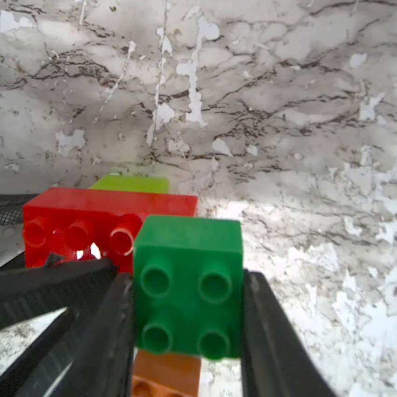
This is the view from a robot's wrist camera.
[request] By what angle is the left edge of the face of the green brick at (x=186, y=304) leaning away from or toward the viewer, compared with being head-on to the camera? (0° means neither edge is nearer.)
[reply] 7 degrees away
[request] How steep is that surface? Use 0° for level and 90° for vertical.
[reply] 4 degrees
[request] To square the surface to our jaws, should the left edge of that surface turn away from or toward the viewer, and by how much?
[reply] Turn it 6 degrees toward the viewer
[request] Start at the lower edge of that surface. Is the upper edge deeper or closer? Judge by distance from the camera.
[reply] Closer
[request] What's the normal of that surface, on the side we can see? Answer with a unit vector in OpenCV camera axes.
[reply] x=-0.06, y=0.30, z=-0.95
